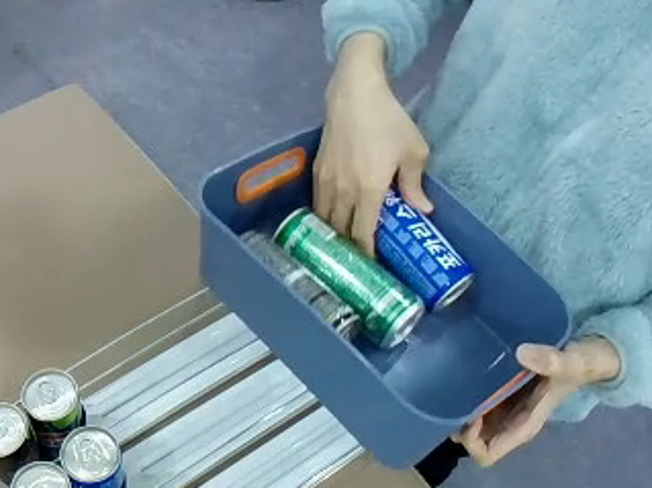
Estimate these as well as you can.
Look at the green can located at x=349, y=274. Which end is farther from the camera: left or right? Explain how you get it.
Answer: Ends: right x=411, y=331; left x=285, y=219
Axis, left to right (right, down, forward): [0.72, 0.63, -0.30]
Result: left
